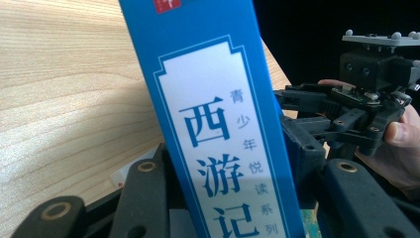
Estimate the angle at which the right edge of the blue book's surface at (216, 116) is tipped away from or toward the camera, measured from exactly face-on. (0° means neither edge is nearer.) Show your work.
Normal (right, down, forward): x=-0.07, y=0.27, z=-0.96
Result: toward by 3°

